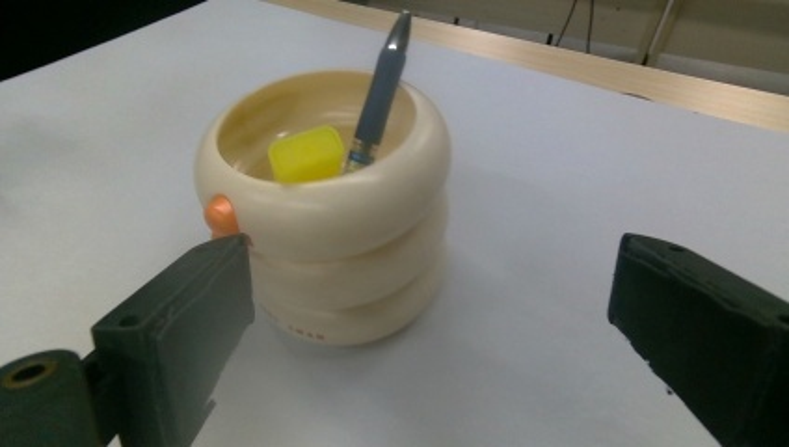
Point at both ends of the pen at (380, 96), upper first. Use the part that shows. (408, 11) and (354, 173)
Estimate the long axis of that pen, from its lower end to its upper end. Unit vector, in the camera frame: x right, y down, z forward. [0.33, -0.91, -0.24]
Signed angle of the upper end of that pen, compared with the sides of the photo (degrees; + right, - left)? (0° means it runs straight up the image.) 18
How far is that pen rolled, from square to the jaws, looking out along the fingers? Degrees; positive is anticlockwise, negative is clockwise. -19
